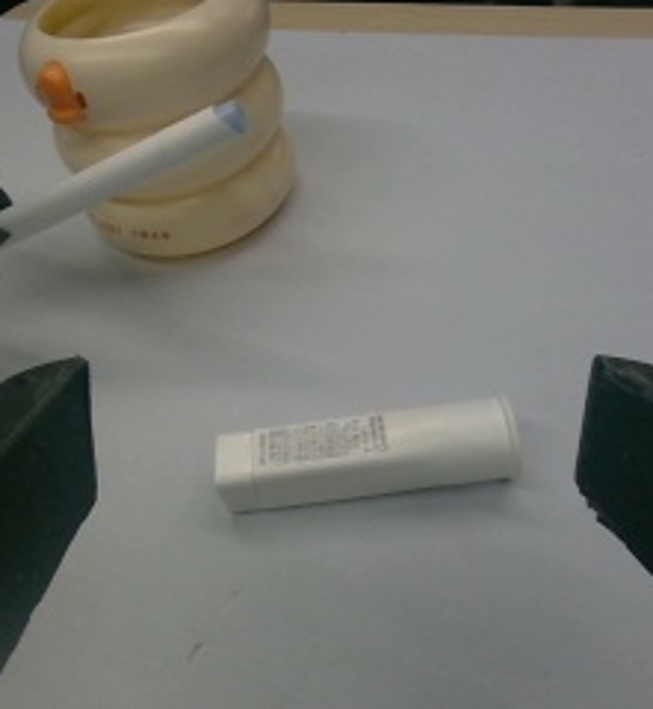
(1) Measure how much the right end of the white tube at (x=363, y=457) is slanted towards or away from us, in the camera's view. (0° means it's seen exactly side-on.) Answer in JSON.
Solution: {"direction": "towards", "degrees": 2}
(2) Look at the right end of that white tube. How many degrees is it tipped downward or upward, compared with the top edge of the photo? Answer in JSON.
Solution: {"direction": "up", "degrees": 9}
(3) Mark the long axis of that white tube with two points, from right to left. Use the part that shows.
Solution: (x=517, y=434) and (x=216, y=479)
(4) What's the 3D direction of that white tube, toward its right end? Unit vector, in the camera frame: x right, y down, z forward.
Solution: (0.98, -0.17, -0.06)
